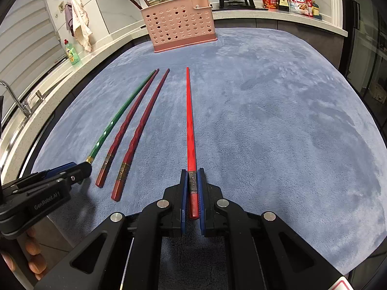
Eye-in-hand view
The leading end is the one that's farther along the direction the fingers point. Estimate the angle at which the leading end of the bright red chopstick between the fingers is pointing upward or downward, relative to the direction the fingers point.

up by 34°

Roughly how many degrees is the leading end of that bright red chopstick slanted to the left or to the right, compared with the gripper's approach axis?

left by 3°

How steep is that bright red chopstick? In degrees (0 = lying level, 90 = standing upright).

2°

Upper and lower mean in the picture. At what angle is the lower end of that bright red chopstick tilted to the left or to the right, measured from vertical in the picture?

right by 3°

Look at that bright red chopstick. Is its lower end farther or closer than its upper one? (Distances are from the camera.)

closer

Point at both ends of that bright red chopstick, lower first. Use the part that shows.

(194, 219) and (187, 67)

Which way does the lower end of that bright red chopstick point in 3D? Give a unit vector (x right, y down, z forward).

(0.05, 0.78, -0.62)

